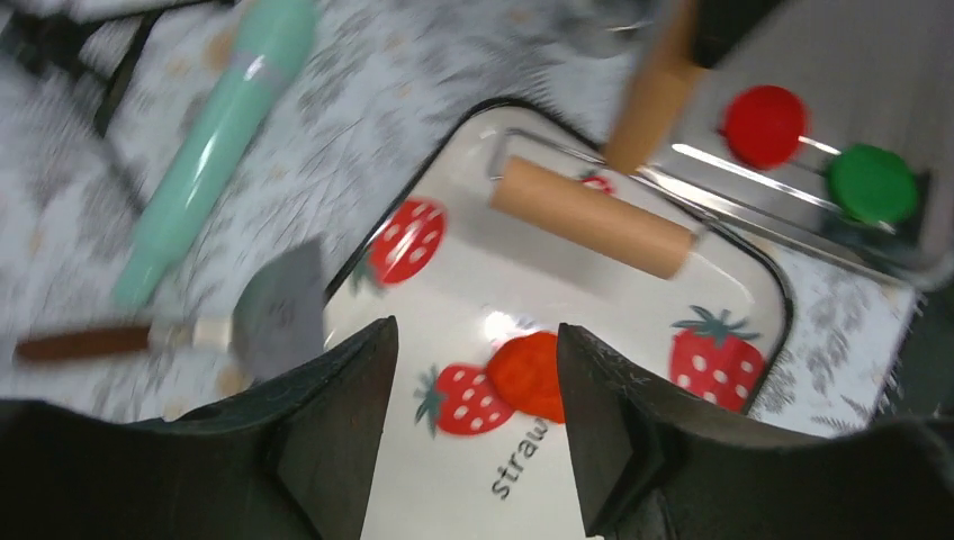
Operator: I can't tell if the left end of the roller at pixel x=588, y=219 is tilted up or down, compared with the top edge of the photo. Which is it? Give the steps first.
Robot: Ends: left x=496, y=180; right x=685, y=261
Result: up
